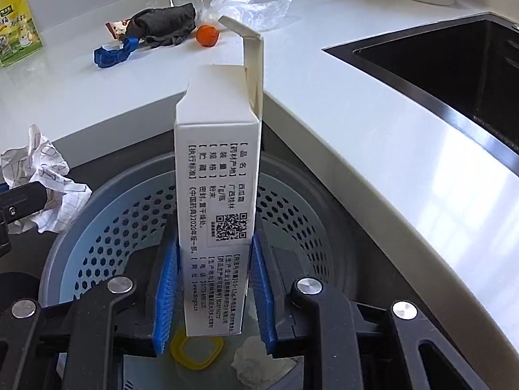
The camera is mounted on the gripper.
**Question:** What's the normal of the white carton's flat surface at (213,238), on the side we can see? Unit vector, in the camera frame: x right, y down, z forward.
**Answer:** (0.19, 0.58, -0.79)

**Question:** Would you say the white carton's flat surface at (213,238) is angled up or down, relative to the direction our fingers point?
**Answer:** Down.

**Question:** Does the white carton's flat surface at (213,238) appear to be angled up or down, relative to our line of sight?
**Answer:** Down.

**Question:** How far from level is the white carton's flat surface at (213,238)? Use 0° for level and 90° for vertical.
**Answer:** 81 degrees.

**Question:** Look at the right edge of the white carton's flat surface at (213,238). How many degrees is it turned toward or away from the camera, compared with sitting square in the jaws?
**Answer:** Away from the camera by 4 degrees.

